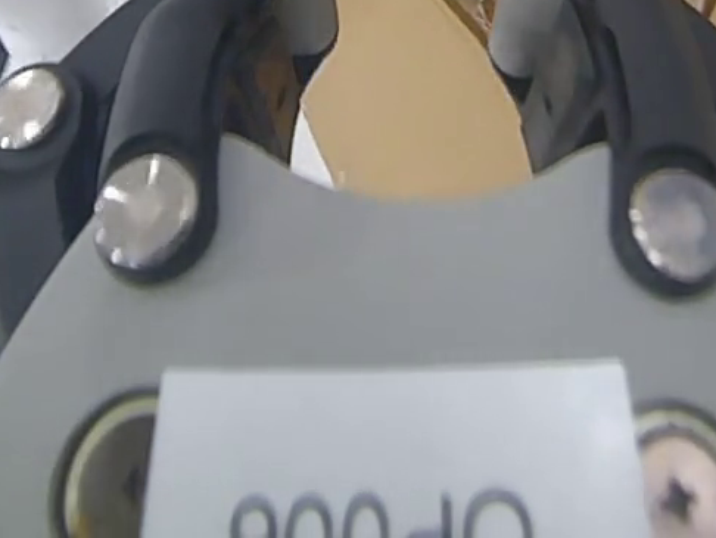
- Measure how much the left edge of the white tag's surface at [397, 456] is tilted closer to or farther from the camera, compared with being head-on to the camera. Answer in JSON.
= {"direction": "none", "degrees": 0}
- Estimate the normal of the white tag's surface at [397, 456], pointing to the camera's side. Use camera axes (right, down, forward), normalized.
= [-0.05, -0.17, -0.98]
